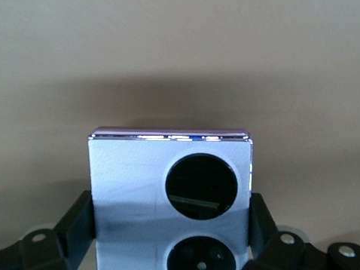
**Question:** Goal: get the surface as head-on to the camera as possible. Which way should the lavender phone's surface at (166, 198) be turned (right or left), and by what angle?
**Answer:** turn it 8° right

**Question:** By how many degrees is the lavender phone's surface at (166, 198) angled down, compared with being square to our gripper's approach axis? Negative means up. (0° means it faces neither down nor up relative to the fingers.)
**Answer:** 3

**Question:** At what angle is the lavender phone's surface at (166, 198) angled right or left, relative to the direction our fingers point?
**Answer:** 3° left

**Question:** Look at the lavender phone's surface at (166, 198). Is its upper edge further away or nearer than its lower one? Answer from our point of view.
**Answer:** nearer

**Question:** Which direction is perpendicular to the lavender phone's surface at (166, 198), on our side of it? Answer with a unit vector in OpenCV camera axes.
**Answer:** (-0.09, 0.28, -0.96)

